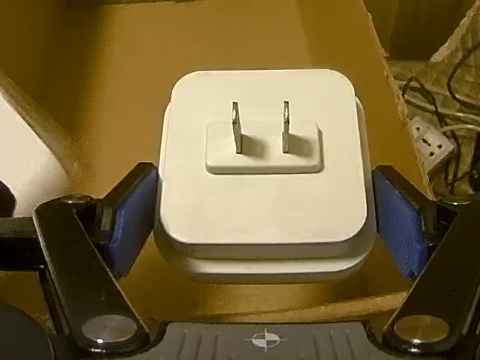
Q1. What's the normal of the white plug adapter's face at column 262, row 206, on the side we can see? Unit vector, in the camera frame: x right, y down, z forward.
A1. [-0.08, -0.42, -0.90]

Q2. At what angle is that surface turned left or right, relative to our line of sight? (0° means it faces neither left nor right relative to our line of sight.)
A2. 3° left

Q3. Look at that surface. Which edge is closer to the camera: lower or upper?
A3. the lower edge

